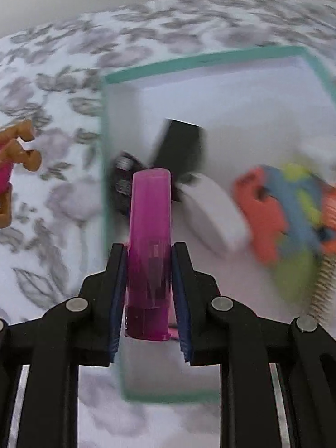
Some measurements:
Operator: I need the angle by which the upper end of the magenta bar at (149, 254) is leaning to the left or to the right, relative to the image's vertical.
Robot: to the right by 4 degrees
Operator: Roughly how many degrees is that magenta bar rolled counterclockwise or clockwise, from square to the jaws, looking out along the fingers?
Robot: clockwise by 5 degrees
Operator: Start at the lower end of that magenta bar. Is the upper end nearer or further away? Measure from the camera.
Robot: further away
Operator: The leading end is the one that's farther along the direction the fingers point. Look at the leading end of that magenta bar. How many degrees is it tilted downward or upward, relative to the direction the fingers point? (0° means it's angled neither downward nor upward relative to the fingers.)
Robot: upward by 50 degrees
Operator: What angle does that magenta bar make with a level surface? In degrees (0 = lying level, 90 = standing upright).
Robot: 2 degrees
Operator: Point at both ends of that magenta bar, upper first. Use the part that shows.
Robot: (154, 168) and (143, 340)
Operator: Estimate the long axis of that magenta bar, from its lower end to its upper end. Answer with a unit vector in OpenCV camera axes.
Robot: (0.04, -0.96, 0.28)
